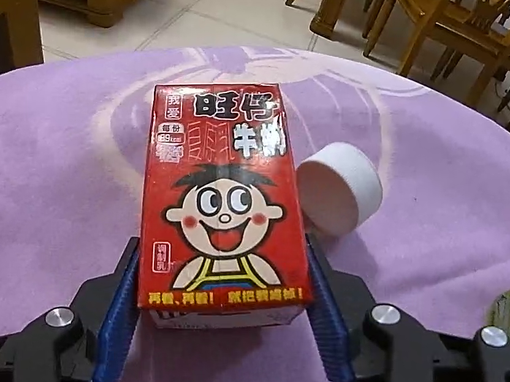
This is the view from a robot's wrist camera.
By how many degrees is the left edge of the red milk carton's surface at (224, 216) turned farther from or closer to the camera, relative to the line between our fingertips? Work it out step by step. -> Normal (right, down, forward): x=0.09, y=-0.51, z=-0.86
Line between the fingertips: x=1.00, y=0.00, z=0.10
Result: 0 deg.
